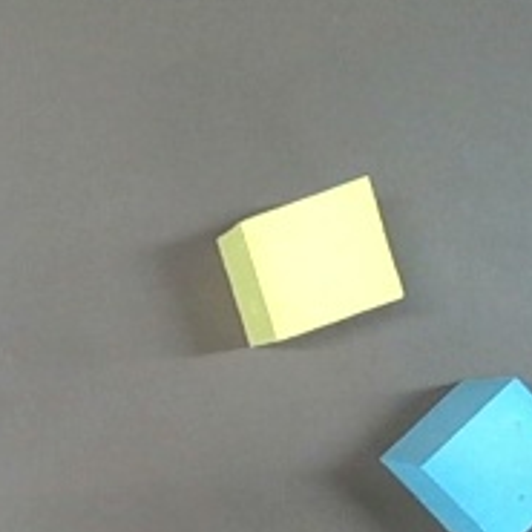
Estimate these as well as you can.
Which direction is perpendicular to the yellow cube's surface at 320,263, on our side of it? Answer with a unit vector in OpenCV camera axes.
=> [0.22, -0.09, -0.97]
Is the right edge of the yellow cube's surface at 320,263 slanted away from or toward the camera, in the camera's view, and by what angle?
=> away by 16°
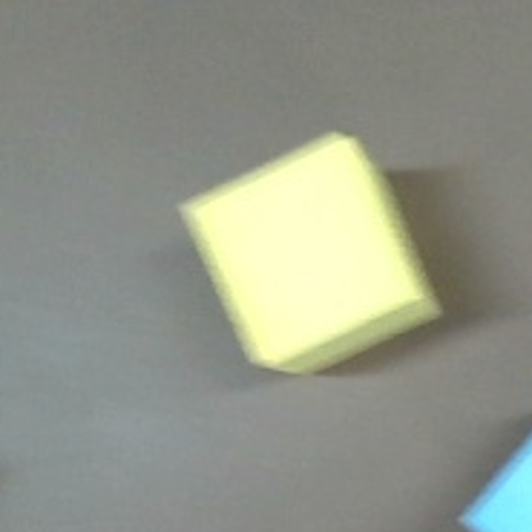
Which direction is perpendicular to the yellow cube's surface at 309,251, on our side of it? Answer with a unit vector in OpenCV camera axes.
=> [-0.26, -0.11, -0.96]
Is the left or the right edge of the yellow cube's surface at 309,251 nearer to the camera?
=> right
